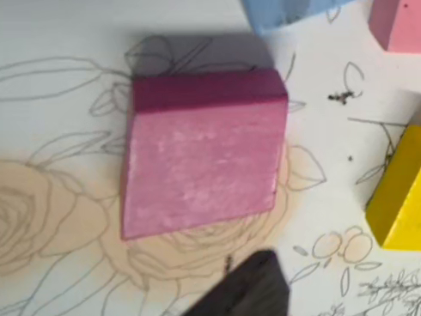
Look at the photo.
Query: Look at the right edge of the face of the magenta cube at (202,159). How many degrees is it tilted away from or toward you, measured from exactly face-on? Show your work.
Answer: Normal (right, down, forward): x=0.17, y=0.54, z=-0.82
Result: away by 11 deg
